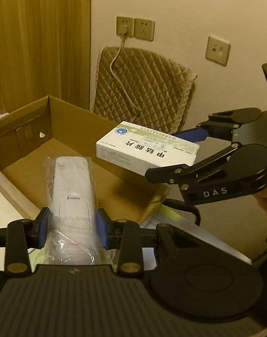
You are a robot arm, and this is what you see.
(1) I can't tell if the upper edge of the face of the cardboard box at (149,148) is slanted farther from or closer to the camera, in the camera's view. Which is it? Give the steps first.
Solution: Normal (right, down, forward): x=0.05, y=-0.74, z=-0.67
Result: farther
